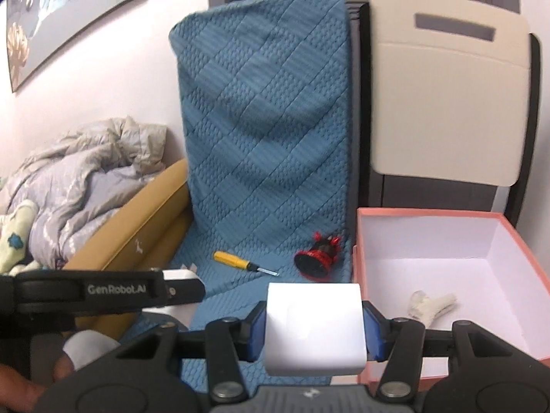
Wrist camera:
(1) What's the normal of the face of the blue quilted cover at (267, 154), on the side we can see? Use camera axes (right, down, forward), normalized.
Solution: [-0.34, 0.35, -0.87]
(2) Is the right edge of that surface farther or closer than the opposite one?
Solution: closer
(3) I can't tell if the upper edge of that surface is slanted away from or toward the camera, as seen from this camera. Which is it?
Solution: toward
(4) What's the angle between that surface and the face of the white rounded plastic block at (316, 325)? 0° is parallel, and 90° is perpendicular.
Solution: 61°
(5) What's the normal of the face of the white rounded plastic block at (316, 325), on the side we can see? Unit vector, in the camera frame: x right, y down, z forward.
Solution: [-0.09, -0.63, -0.77]
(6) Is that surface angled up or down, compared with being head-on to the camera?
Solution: up
